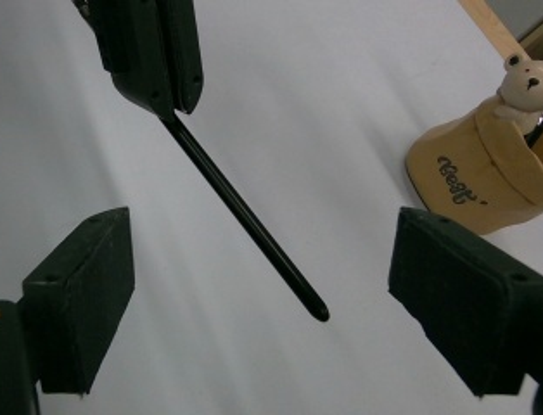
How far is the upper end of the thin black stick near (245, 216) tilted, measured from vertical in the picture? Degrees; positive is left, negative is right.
38
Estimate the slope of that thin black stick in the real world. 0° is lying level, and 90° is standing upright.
1°.
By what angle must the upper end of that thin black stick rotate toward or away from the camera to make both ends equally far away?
Turn it toward the camera by 10°.
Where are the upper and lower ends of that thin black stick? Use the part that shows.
(167, 115) and (325, 320)
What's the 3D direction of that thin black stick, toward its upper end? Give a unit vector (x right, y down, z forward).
x=-0.61, y=-0.78, z=0.14
